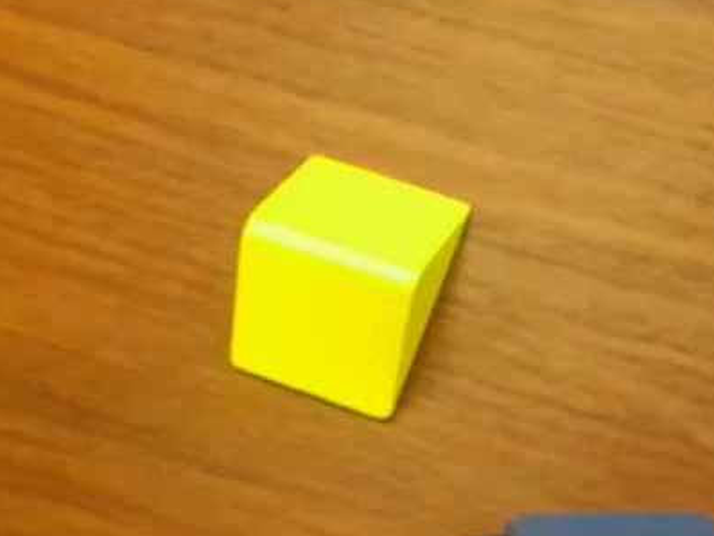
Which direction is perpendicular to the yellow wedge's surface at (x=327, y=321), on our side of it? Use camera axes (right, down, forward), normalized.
[-0.38, 0.44, -0.81]
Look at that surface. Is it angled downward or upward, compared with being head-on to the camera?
down
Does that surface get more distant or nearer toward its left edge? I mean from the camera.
more distant
